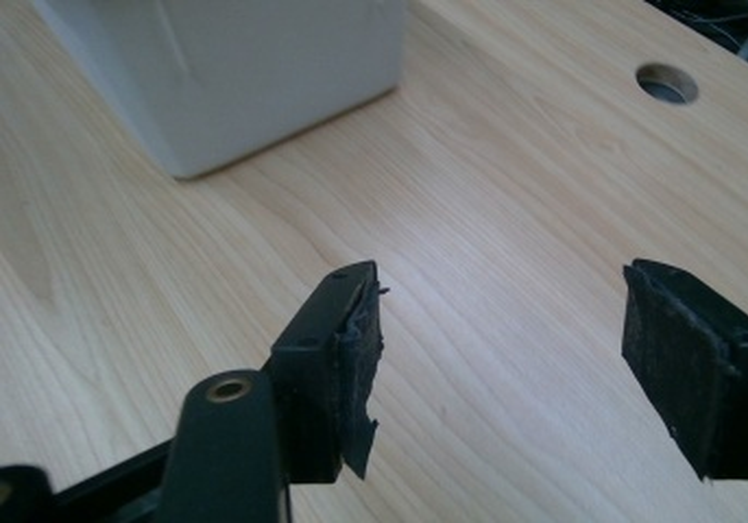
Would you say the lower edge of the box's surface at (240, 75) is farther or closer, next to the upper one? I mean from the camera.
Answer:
farther
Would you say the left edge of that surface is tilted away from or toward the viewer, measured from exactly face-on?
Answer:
toward
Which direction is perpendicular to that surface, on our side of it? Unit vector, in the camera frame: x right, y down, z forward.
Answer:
[0.56, 0.71, -0.43]
